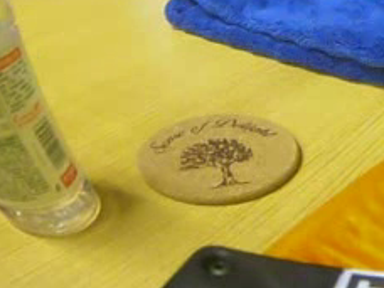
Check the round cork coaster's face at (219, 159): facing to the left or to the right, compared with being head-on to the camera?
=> left
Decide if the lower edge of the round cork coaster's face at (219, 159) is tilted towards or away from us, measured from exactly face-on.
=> towards
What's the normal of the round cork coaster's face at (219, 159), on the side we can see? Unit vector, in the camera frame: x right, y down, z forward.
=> (-0.24, -0.80, -0.56)
